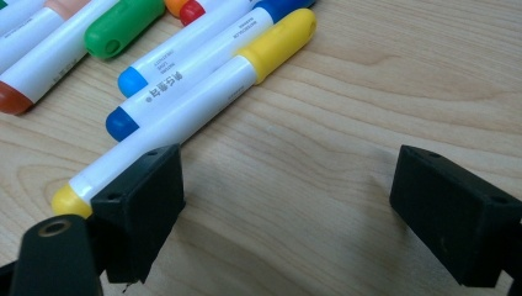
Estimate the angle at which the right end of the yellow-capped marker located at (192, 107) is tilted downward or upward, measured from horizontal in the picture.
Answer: 36° upward
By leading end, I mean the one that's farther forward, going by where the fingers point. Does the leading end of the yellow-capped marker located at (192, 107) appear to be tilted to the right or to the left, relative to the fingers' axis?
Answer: To the right
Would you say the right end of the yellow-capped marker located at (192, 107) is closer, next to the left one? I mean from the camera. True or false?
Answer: False
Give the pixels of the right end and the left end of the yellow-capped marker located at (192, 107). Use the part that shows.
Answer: (316, 19) and (51, 208)
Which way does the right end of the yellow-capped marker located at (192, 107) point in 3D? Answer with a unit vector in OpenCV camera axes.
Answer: (0.72, -0.62, 0.32)
